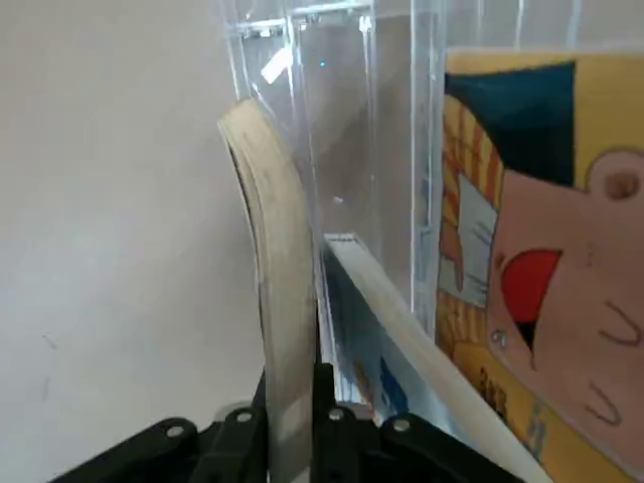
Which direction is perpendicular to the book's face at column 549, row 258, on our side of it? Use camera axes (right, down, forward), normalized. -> x=-0.99, y=0.14, z=-0.10
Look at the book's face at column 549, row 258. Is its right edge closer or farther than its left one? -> closer
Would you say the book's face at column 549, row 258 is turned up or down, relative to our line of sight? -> down
